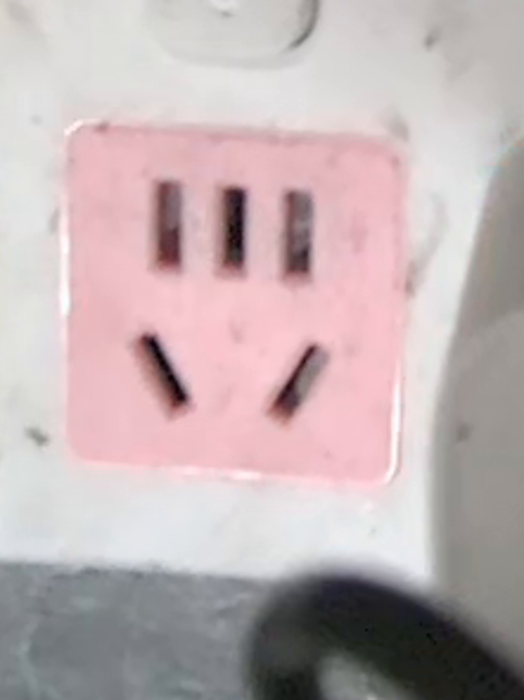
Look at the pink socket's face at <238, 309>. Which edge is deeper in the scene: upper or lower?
the lower edge
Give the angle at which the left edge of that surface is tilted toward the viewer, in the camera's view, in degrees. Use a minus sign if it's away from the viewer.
-19
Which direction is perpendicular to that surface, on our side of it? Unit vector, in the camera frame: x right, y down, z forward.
(-0.29, 0.38, -0.88)
